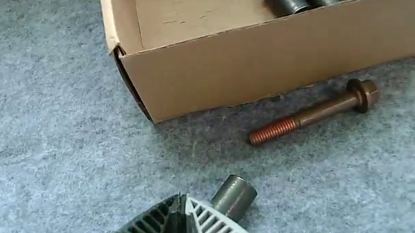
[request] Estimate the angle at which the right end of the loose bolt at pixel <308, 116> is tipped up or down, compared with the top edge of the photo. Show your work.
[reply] Ends: right <377, 88>; left <248, 140>
Result: 22 deg up
